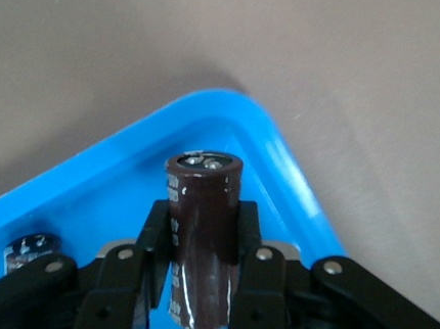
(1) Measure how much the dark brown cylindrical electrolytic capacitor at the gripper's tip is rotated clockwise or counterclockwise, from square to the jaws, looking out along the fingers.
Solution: 0°
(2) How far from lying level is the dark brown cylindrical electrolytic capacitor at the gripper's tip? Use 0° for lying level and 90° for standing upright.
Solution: 1°
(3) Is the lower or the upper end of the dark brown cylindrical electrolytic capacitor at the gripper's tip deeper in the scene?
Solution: the lower end
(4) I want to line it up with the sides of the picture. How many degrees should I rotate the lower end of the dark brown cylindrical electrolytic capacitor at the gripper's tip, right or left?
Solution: turn it 2° left
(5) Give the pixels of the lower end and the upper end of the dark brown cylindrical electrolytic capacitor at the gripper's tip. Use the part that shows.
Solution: (x=205, y=328) and (x=200, y=151)
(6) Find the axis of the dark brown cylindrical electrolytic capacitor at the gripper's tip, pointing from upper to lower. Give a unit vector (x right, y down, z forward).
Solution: [0.02, 0.96, 0.28]
